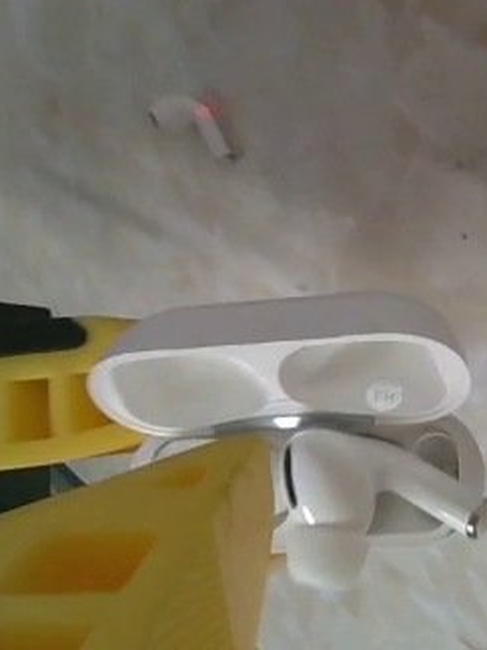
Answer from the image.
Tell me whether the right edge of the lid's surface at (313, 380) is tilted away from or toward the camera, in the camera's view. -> toward
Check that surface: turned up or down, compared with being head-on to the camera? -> down
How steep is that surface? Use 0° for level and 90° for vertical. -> 39°
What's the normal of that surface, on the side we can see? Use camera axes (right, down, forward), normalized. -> [-0.24, 0.68, -0.69]
